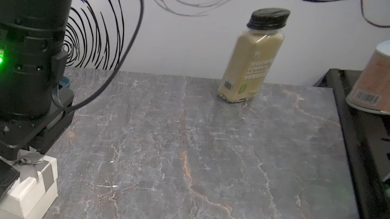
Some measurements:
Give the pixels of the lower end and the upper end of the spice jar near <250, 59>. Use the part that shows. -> <233, 103> and <271, 7>
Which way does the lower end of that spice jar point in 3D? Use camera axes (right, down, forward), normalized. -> x=-0.17, y=0.89, z=0.43
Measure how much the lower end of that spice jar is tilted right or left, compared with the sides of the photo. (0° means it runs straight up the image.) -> 21 deg left
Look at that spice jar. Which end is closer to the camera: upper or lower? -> Upper
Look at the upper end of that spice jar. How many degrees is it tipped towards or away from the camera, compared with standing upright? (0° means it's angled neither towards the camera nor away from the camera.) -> 0 deg
